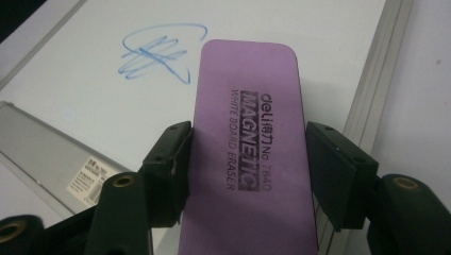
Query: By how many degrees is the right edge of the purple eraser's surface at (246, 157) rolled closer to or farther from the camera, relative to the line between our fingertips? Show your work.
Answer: Normal (right, down, forward): (-0.04, -0.37, -0.93)
Line between the fingertips: (1.00, 0.01, 0.01)
Result: 3° closer to the camera
